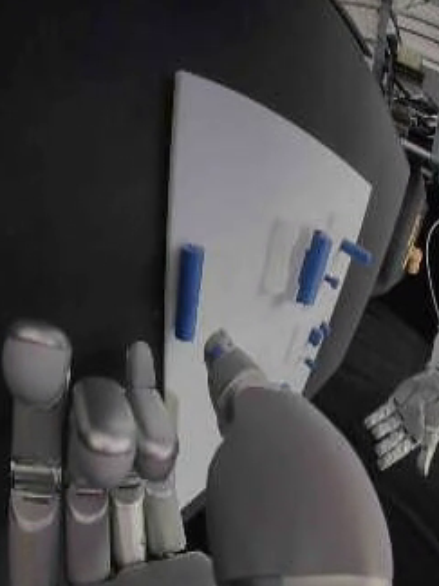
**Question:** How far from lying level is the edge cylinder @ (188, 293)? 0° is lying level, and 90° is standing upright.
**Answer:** 2 degrees

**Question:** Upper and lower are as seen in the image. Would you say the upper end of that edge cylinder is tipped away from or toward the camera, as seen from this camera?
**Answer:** toward the camera

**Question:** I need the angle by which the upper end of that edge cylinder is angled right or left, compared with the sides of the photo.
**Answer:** 4 degrees right

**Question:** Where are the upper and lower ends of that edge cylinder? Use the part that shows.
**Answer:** (191, 244) and (184, 341)

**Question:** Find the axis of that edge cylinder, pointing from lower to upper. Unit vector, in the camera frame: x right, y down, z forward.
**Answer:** x=0.14, y=-0.93, z=-0.34

